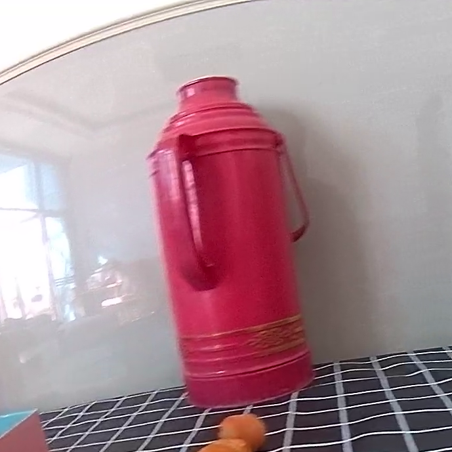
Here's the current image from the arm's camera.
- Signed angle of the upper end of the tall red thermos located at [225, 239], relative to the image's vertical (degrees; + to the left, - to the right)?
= 7
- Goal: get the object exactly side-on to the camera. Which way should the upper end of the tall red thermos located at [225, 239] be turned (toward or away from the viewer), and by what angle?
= turn it 1 degree toward the viewer
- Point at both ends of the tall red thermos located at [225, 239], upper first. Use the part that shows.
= [209, 76] and [250, 404]
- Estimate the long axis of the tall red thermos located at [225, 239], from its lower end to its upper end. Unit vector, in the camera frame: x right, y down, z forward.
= x=-0.14, y=-0.99, z=0.05
